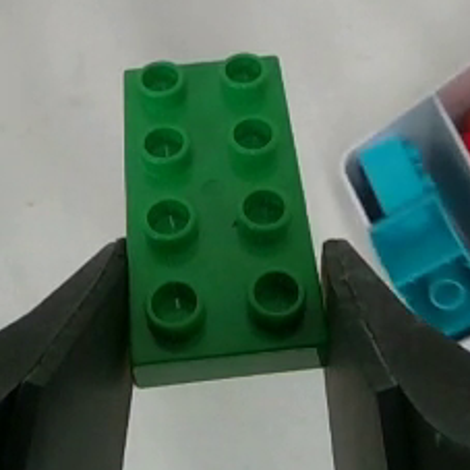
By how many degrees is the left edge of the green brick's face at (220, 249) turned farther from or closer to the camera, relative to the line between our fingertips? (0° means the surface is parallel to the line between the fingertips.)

0°

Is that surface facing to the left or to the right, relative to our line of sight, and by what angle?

4° left

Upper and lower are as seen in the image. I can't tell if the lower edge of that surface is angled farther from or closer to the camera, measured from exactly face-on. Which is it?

closer

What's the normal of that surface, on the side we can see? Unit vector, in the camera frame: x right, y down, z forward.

x=-0.05, y=-0.56, z=-0.83

